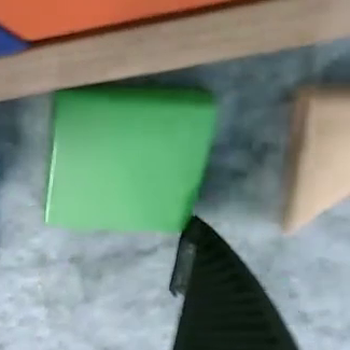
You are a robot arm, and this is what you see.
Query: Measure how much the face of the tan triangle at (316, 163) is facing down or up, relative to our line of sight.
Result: down by 31°
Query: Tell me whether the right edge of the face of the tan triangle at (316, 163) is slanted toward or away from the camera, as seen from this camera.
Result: away from the camera
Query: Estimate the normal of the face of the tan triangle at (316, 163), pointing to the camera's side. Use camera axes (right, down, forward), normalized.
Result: x=0.18, y=0.50, z=-0.85
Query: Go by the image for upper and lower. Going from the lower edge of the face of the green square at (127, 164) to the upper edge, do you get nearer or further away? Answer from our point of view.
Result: nearer
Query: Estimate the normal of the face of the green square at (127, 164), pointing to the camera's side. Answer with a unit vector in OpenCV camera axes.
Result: x=0.16, y=0.51, z=-0.84
